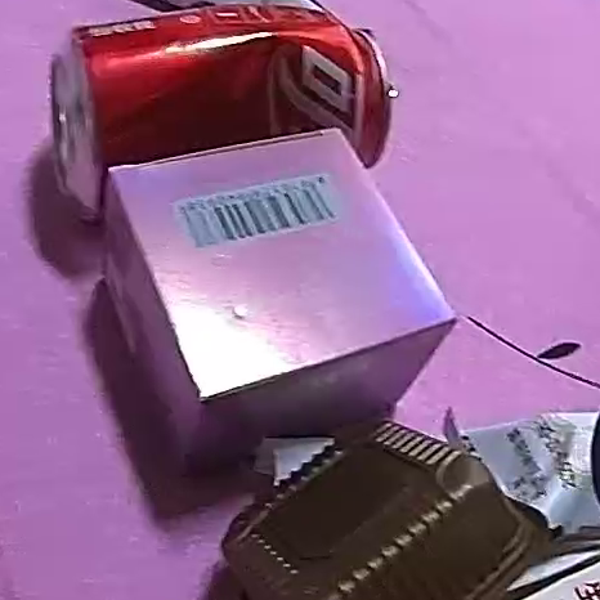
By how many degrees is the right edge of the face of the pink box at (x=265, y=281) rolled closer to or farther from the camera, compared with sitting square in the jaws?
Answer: 10 deg farther from the camera
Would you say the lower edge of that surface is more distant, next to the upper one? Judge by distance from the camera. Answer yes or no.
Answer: no
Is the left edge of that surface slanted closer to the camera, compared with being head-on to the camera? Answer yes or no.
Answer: yes
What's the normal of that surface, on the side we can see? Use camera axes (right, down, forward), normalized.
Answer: (0.23, -0.52, -0.82)
